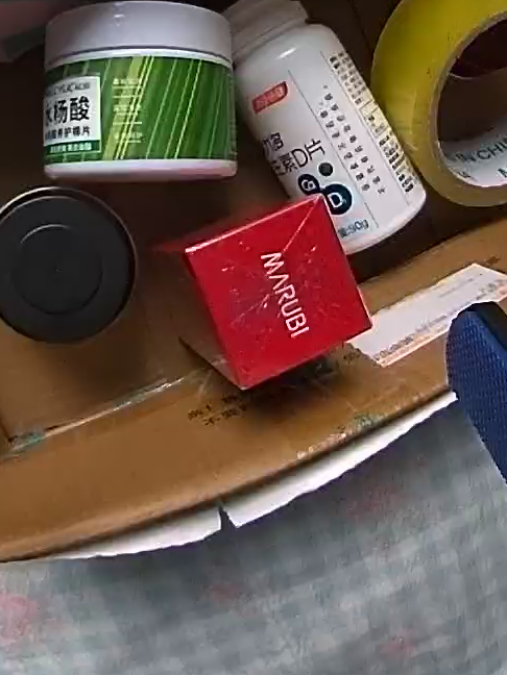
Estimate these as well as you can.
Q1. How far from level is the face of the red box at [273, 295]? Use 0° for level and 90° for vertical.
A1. 2 degrees

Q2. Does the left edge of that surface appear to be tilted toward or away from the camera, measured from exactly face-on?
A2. toward

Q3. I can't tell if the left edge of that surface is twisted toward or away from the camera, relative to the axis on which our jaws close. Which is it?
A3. toward

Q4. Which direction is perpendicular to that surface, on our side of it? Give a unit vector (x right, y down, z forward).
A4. x=0.28, y=0.16, z=-0.95

